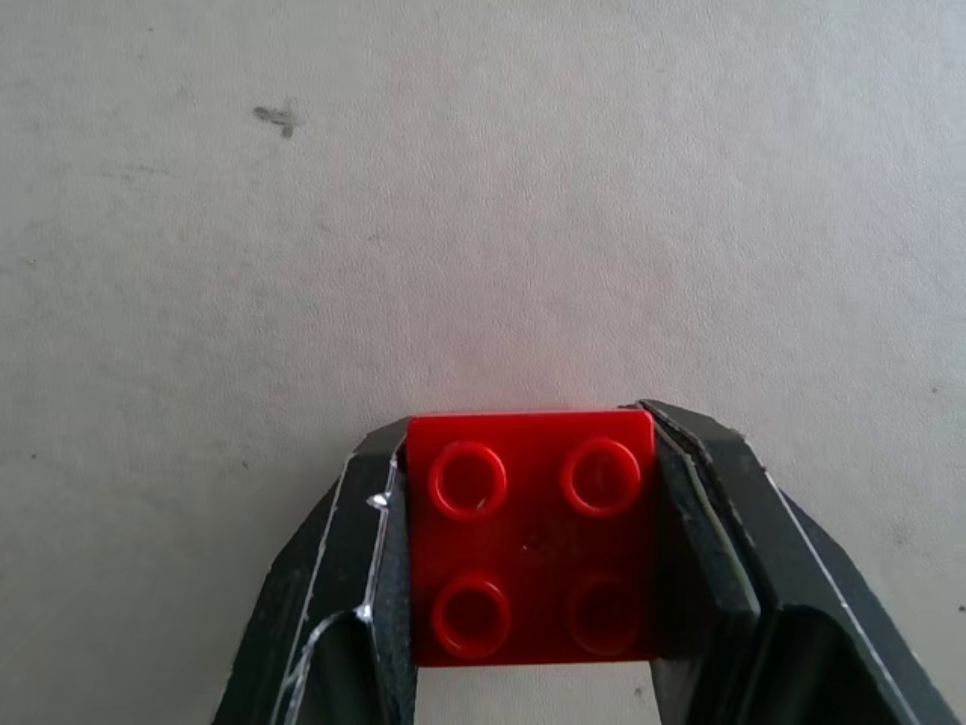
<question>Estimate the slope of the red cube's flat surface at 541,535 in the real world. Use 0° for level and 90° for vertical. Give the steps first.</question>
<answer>Normal (right, down, forward): [-0.03, -0.09, -1.00]
Up: [0.08, -0.12, -0.99]
Result: 7°.</answer>
